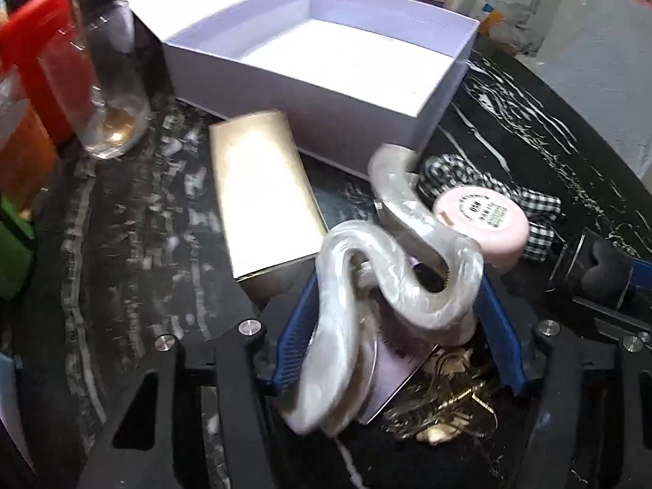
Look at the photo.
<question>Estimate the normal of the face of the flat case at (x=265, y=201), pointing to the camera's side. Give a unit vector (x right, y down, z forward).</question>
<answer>(-0.02, -0.47, -0.88)</answer>
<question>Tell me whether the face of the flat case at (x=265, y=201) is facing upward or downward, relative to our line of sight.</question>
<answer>Up.</answer>
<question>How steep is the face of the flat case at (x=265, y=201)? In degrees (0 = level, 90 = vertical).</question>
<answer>0°.</answer>
